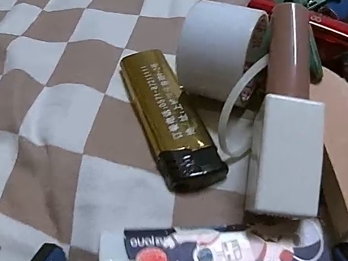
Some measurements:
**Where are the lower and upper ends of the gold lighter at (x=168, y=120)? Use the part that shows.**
(x=203, y=189) and (x=134, y=52)

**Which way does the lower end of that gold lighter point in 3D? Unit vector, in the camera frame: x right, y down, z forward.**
(0.37, 0.73, -0.58)

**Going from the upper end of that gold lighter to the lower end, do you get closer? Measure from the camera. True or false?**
True

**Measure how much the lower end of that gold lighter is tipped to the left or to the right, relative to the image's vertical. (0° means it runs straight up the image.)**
27 deg right

